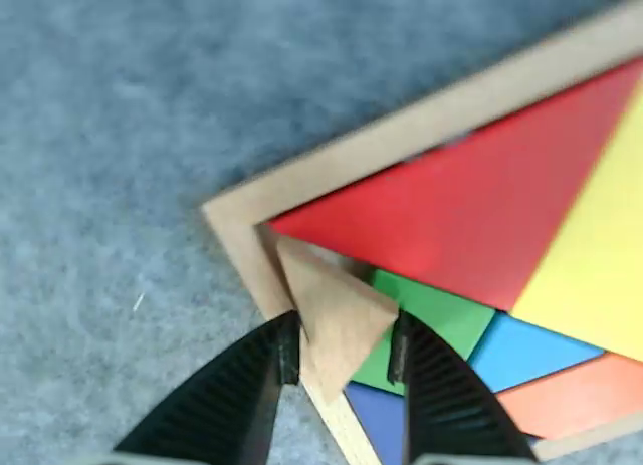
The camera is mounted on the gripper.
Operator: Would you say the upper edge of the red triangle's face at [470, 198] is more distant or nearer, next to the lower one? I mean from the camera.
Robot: Nearer
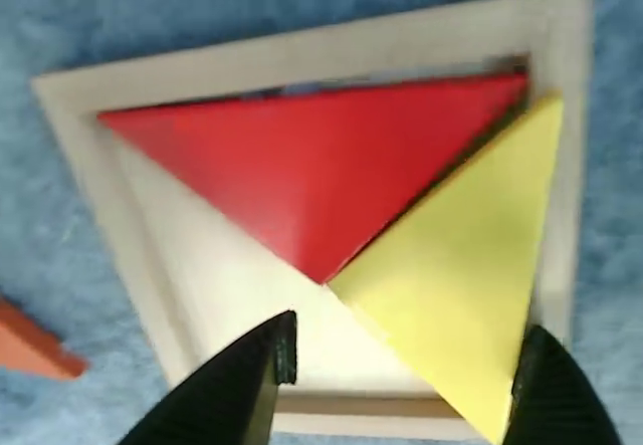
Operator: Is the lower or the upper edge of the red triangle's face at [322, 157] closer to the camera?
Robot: The upper edge
